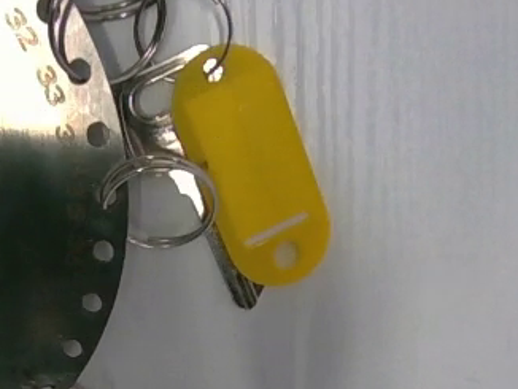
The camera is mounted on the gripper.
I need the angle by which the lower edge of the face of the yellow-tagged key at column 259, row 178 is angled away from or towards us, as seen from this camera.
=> Away from us by 5°
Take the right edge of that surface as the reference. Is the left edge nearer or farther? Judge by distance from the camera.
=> Nearer
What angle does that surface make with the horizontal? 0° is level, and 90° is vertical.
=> 4°
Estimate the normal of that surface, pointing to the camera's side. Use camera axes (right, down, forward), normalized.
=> [0.21, 0.11, -0.97]
